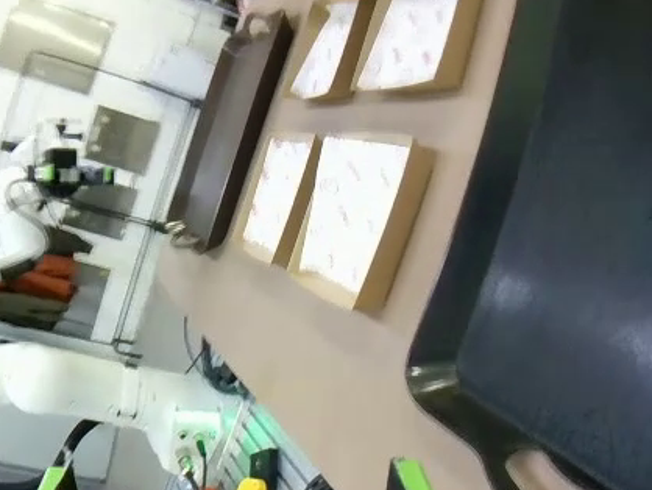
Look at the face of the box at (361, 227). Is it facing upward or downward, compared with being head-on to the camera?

Upward

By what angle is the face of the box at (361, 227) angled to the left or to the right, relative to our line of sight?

To the left by 58°

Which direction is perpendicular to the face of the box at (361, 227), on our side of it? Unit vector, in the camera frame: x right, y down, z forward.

x=-0.85, y=-0.27, z=-0.46

